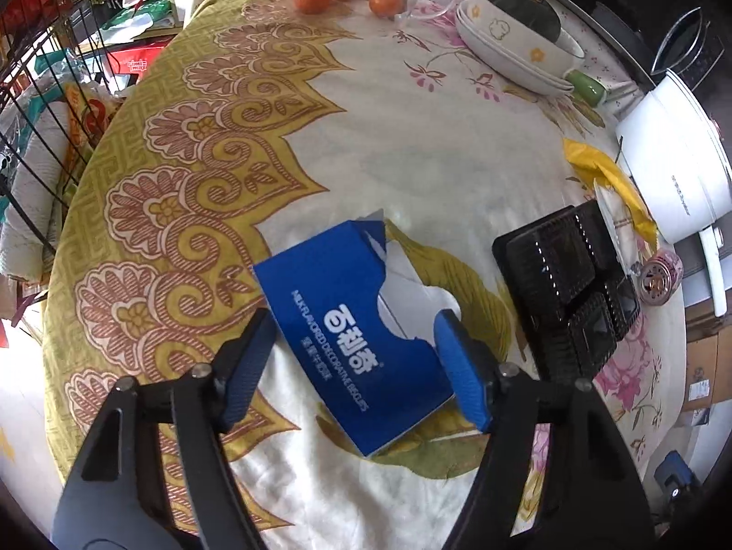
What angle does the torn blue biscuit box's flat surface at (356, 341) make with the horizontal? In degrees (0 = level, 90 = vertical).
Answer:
5 deg.
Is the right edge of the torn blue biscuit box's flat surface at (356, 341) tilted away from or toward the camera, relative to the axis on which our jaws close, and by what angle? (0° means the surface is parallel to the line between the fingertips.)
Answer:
Away from the camera by 4 deg.
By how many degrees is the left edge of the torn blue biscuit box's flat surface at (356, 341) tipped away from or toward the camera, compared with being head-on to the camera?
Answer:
Toward the camera by 6 deg.
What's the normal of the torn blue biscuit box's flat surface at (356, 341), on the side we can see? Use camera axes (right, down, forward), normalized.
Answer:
x=0.13, y=-0.21, z=-0.97
